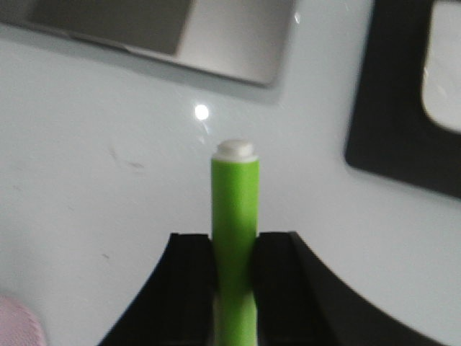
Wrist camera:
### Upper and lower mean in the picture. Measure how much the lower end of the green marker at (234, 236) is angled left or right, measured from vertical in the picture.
Right by 1 degree.

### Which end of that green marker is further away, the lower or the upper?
The lower end.

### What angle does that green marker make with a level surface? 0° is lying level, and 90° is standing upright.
32 degrees.

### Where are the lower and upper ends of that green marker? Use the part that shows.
(235, 345) and (233, 140)

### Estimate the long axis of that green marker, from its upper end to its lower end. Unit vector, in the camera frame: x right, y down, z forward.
(0.01, 0.97, 0.25)

